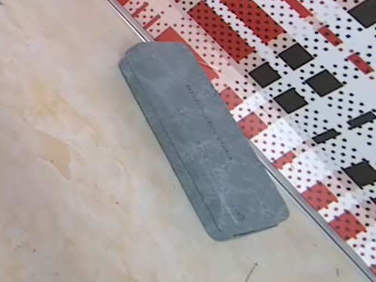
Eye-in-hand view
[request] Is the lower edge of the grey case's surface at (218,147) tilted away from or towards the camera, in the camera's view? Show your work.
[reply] Normal (right, down, forward): x=0.63, y=-0.44, z=-0.63
Result: towards
